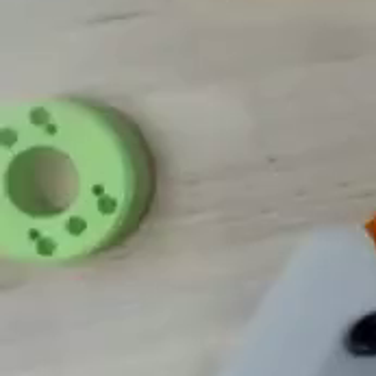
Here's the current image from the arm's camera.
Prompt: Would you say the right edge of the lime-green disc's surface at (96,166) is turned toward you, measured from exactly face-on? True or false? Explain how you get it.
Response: Normal (right, down, forward): x=-0.49, y=0.07, z=-0.87
Result: True.

